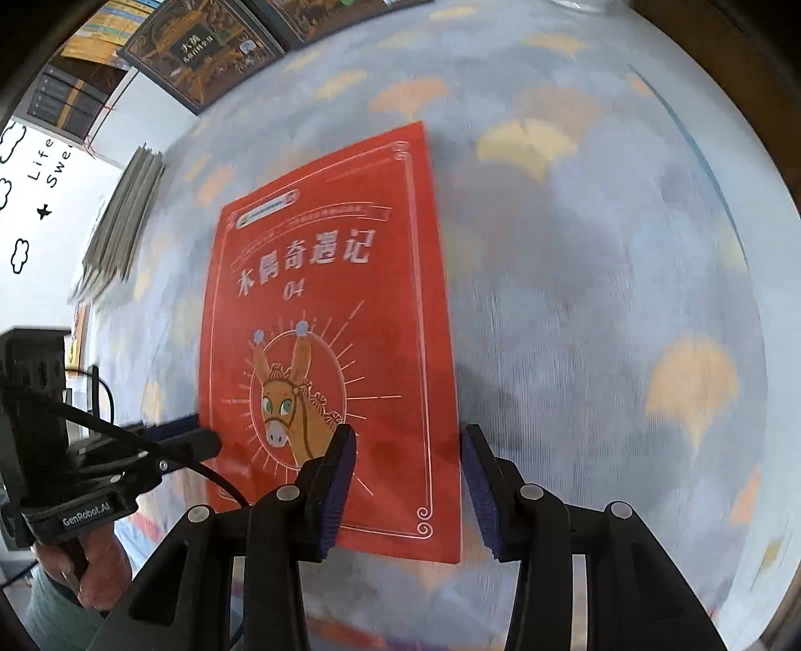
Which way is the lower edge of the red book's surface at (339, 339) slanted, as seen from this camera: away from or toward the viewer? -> Toward
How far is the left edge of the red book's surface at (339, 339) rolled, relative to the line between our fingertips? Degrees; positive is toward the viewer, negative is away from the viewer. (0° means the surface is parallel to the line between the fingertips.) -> -20
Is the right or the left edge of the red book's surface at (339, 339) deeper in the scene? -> Left
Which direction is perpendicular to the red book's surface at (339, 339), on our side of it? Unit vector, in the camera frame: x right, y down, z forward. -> (-0.36, -0.20, -0.91)
